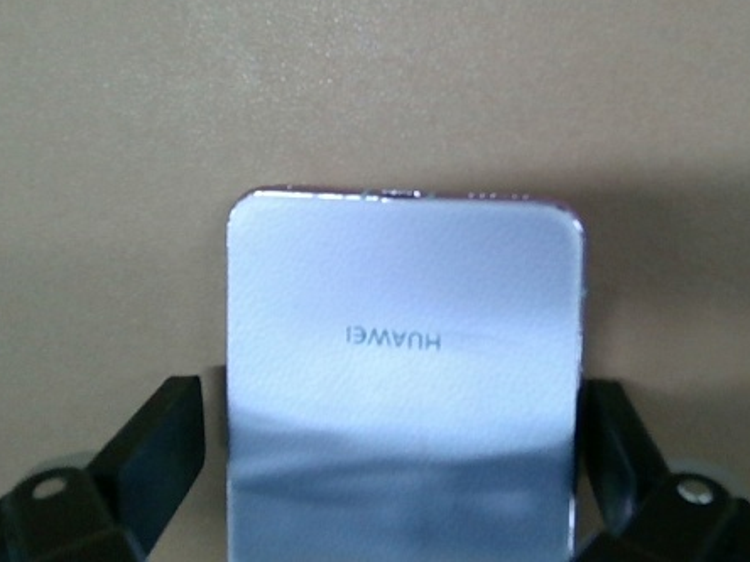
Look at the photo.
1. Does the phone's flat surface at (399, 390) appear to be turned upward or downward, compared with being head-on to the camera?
Down
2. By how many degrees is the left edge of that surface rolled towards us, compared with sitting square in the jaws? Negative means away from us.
-6
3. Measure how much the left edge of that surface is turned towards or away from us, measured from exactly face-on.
Away by 10°
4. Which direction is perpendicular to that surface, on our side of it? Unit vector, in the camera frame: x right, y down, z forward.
x=-0.20, y=0.21, z=-0.96
